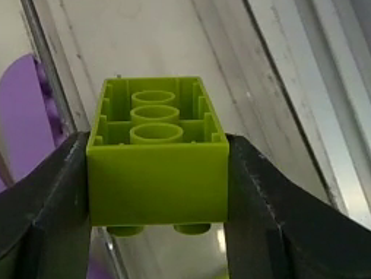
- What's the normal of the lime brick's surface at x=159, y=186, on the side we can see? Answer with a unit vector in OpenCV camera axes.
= [0.08, 0.31, -0.95]
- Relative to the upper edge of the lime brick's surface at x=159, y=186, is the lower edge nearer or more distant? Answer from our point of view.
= more distant
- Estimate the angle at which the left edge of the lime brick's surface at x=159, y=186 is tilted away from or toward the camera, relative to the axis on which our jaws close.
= toward by 3°
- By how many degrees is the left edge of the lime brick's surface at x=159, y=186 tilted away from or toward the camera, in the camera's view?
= toward by 2°
